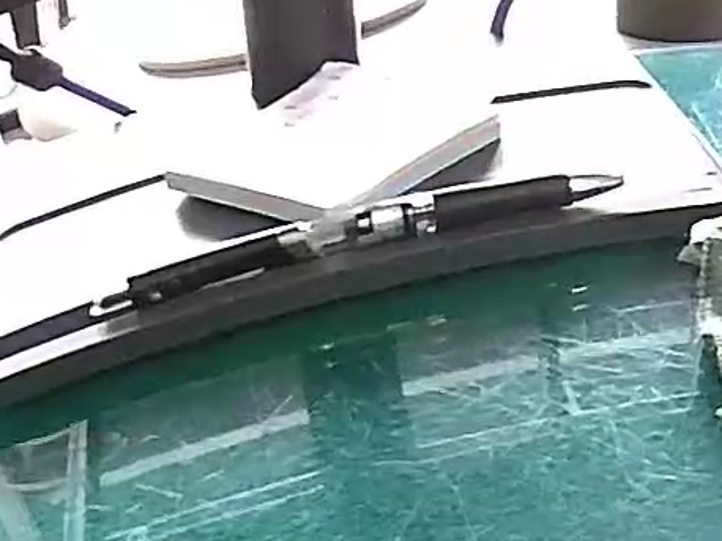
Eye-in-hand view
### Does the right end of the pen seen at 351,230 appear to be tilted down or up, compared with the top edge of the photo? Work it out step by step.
Ends: right 622,181; left 87,307
Result: Up.

